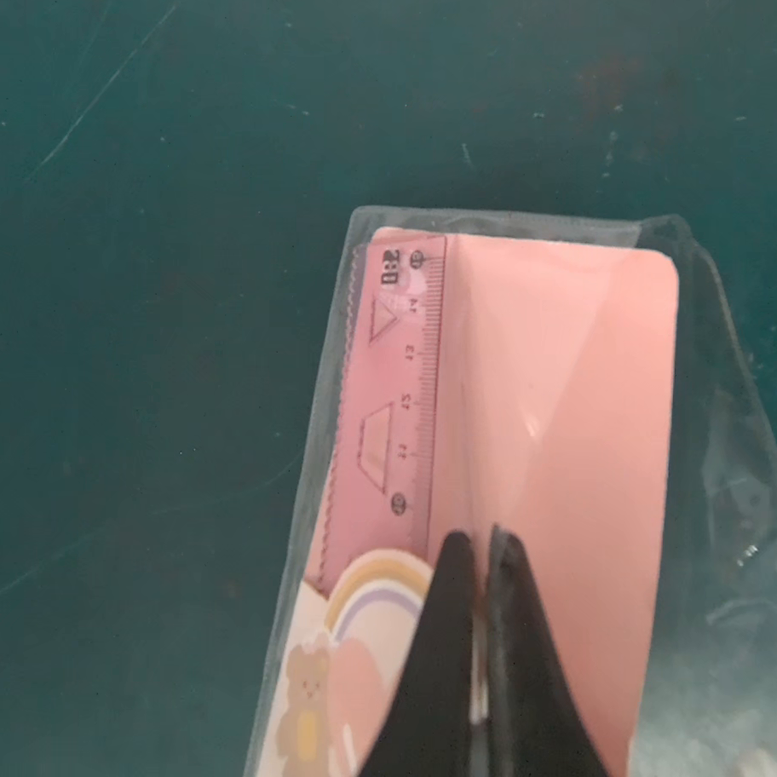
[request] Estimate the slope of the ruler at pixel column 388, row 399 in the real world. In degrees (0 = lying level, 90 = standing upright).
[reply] 6°
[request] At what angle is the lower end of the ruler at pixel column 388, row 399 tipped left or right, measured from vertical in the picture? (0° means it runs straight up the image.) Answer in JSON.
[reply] {"direction": "left", "degrees": 6}
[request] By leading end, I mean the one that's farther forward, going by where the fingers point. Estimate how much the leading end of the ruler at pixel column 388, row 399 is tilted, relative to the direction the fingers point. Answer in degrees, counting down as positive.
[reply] -45
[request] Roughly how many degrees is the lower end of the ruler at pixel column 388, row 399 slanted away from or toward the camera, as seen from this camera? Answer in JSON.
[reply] {"direction": "toward", "degrees": 5}
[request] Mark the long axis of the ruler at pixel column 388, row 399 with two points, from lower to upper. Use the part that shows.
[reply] column 367, row 592 and column 406, row 230
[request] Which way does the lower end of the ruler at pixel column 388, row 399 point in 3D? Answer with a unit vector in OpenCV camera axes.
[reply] x=-0.10, y=0.99, z=-0.09
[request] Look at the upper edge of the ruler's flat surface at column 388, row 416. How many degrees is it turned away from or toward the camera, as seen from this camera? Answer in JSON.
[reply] {"direction": "away", "degrees": 6}
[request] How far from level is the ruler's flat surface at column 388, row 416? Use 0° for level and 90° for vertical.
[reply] 12°
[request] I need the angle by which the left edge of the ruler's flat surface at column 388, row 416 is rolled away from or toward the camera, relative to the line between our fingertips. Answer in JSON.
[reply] {"direction": "away", "degrees": 16}
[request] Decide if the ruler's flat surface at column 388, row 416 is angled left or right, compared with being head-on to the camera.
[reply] left
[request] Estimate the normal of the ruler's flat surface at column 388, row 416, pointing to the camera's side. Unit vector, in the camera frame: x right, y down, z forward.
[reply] x=-0.42, y=-0.13, z=-0.90
